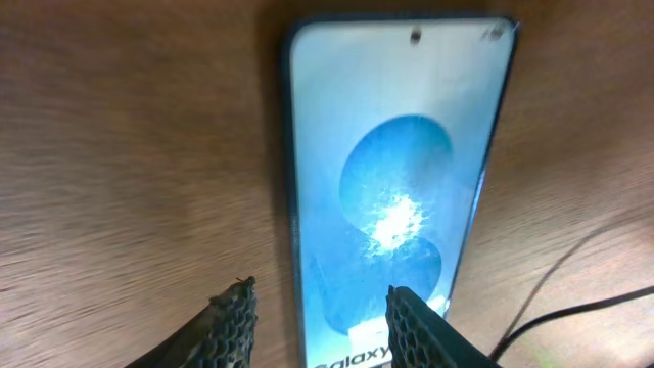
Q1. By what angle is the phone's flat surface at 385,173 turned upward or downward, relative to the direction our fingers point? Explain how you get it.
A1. Normal (right, down, forward): [0.33, 0.45, -0.83]
Fingers: [0.00, -0.44, 0.90]
Result: 2 deg down.

